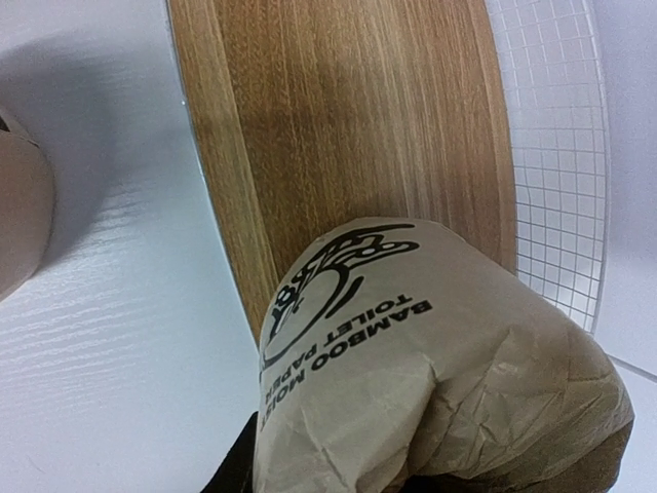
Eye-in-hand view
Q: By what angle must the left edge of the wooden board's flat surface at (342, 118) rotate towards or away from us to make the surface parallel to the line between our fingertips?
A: Turn it away from us by 22 degrees
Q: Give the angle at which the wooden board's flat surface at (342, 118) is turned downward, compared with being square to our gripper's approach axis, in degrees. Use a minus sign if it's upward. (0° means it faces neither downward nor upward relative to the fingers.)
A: -12
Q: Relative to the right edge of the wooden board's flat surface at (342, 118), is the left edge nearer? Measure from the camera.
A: Yes
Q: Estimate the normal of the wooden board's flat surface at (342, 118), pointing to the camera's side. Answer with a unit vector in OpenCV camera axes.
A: (0.39, 0.22, -0.89)
